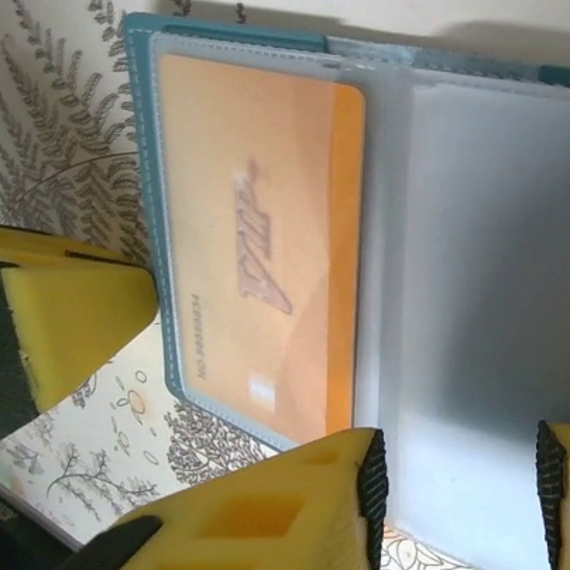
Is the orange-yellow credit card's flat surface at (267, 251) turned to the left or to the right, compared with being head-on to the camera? to the left
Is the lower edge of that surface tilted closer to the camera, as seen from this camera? no
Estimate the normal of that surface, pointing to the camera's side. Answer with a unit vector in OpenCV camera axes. [-0.68, 0.34, -0.65]
